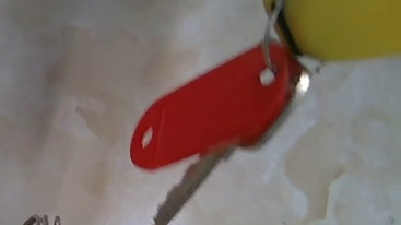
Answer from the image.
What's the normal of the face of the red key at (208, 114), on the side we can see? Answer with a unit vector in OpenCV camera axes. x=-0.70, y=-0.34, z=-0.62
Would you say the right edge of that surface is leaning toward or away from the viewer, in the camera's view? toward
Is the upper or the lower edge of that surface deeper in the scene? upper
